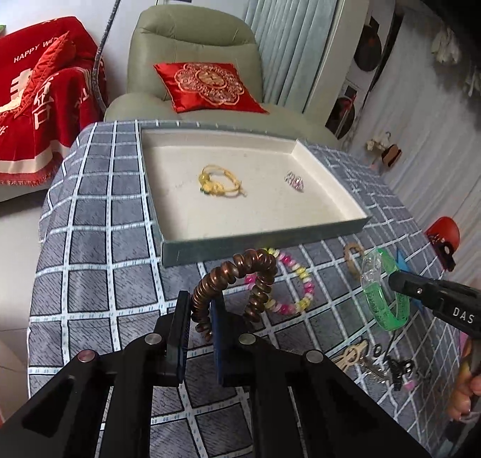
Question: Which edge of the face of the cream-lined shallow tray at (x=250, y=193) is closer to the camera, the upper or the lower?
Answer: The lower edge.

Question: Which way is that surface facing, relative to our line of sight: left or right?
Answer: Right.

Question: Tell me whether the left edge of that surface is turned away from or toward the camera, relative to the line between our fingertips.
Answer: Toward the camera.

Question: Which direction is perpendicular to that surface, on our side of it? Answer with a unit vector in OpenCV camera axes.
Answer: (0.30, -0.65, -0.69)

